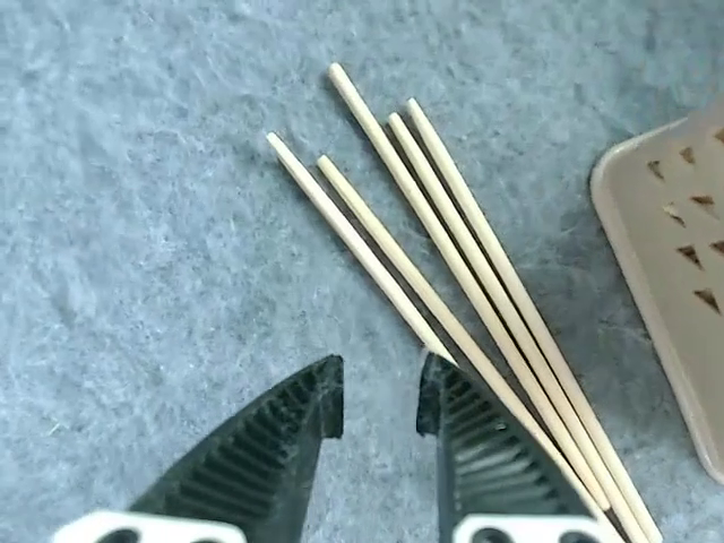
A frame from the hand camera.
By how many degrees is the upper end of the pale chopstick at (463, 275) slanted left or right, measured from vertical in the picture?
32 degrees left

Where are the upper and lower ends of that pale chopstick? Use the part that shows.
(334, 64) and (606, 508)

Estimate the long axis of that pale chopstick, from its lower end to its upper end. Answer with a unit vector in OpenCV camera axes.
[-0.53, -0.85, 0.00]

